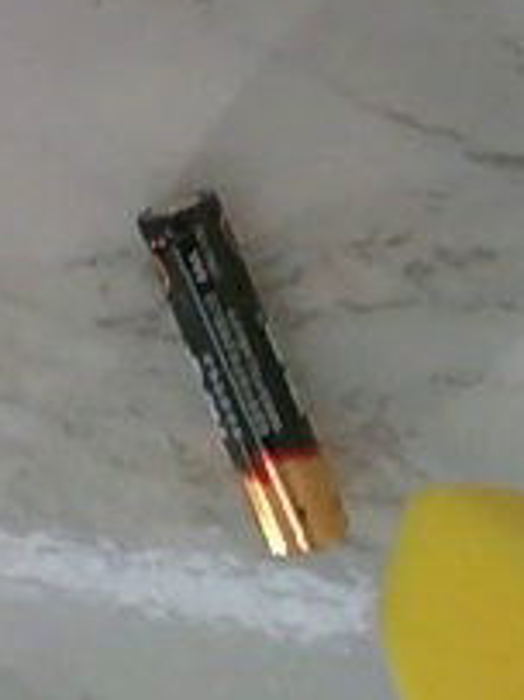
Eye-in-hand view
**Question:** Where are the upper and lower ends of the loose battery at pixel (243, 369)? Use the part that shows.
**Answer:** (175, 202) and (317, 550)

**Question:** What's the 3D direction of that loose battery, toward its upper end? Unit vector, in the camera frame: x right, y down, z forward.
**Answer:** [-0.32, -0.89, -0.32]

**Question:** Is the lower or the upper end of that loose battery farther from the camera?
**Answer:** lower

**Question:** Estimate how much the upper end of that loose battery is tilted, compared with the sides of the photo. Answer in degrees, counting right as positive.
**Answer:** -22

